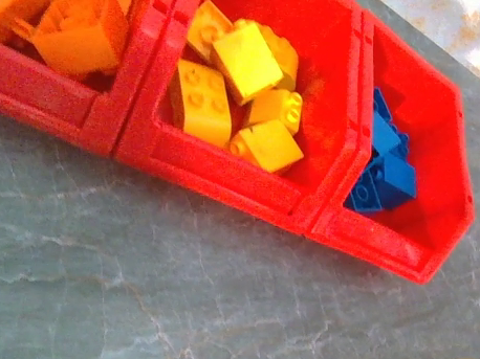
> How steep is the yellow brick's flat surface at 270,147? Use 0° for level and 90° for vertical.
1°
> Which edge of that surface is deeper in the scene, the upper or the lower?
upper
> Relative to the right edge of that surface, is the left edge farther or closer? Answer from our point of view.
closer
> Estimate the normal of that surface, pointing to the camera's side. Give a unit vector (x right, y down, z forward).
x=0.43, y=-0.43, z=-0.79
